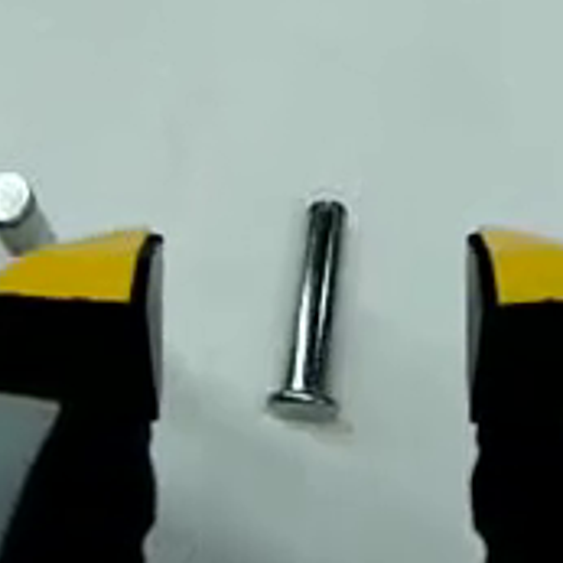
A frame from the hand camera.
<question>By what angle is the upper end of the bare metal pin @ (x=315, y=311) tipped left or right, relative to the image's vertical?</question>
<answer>7 degrees right</answer>
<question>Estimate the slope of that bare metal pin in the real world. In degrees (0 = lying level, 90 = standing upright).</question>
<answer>7 degrees</answer>
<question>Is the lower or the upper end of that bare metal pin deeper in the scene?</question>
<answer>upper</answer>
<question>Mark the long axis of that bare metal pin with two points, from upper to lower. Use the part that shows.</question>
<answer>(x=327, y=199) and (x=302, y=421)</answer>
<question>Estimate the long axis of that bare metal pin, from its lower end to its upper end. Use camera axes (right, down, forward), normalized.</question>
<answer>x=0.13, y=-0.86, z=0.50</answer>
